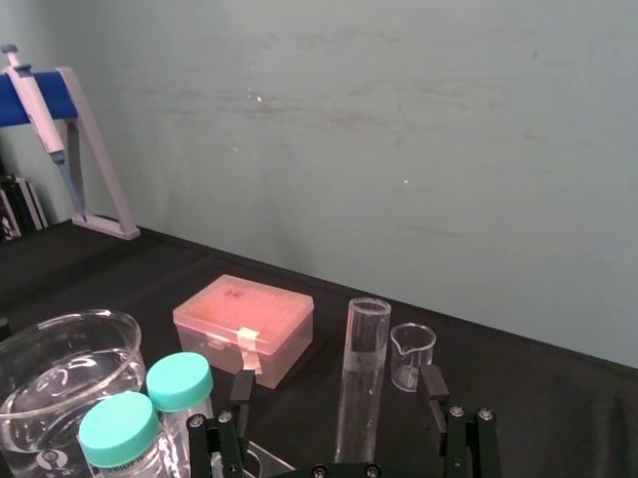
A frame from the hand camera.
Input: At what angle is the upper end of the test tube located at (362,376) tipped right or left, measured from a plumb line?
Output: Right by 4°
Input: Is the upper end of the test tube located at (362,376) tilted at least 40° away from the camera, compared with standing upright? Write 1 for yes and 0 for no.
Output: 0
